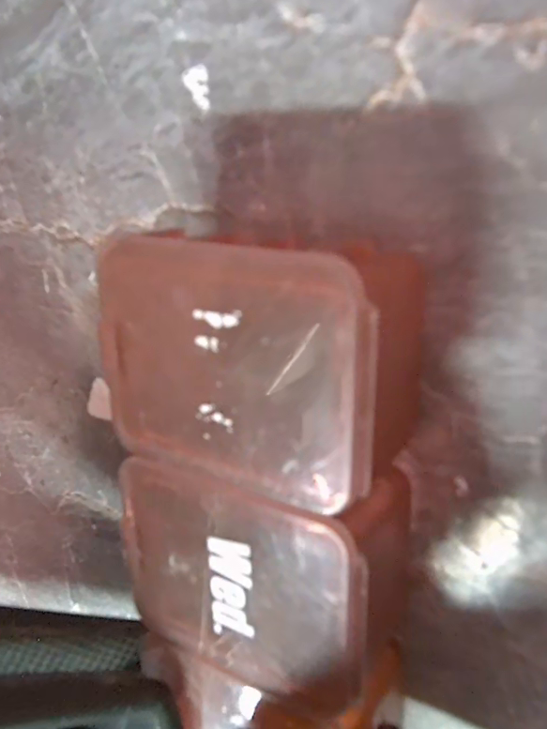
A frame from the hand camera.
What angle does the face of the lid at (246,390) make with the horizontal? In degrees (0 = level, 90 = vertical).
1 deg

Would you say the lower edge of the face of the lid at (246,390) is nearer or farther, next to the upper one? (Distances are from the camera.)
farther

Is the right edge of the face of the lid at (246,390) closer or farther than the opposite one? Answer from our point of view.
closer

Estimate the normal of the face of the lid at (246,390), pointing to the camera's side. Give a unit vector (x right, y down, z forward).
[-0.55, 0.23, -0.80]

